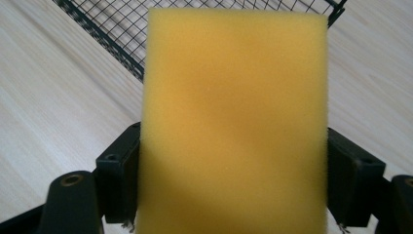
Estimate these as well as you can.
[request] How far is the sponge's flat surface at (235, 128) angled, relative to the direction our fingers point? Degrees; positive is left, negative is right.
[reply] 1
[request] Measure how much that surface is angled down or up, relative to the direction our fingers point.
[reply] 17 degrees up
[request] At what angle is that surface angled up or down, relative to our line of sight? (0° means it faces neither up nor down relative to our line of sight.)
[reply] 4 degrees down
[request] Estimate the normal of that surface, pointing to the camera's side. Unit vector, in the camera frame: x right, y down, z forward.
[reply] [0.00, 0.01, -1.00]
